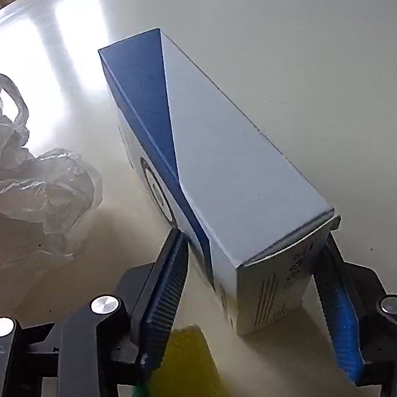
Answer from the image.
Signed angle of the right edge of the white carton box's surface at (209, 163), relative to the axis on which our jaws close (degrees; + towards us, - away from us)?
2
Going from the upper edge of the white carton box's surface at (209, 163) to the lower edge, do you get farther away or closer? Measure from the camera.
Closer
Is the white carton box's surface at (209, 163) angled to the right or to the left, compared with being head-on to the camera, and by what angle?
To the left by 9 deg
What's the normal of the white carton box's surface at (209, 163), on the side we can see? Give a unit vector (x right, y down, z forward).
(-0.15, -0.54, -0.83)
